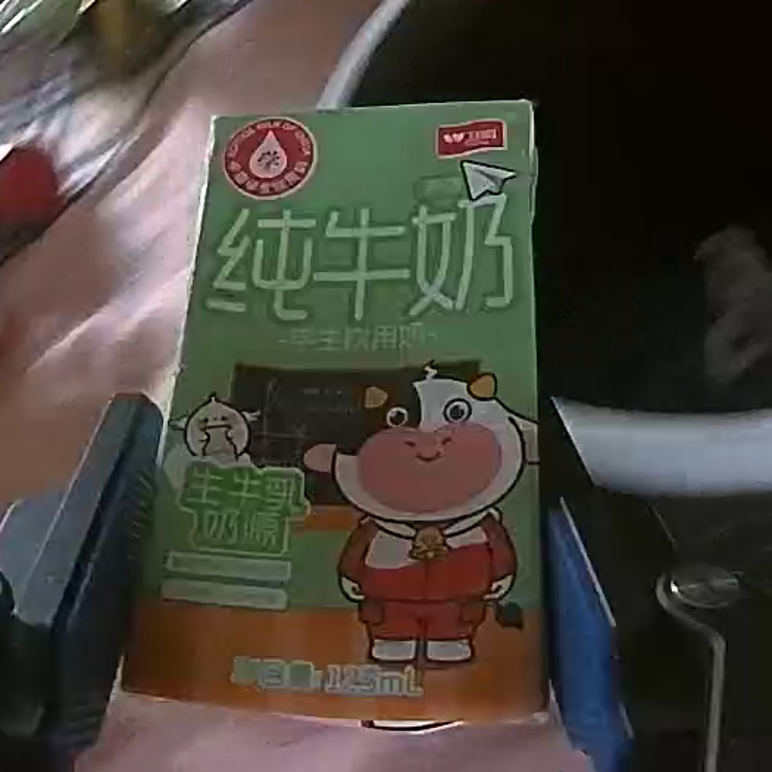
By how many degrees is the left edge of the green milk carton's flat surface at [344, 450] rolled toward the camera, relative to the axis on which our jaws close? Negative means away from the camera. -10
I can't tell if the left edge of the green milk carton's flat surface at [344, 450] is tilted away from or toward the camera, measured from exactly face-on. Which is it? Away.
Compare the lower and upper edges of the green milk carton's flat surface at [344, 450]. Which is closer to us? Lower.
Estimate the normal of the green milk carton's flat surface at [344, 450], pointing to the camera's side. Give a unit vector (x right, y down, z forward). (-0.11, -0.38, -0.92)
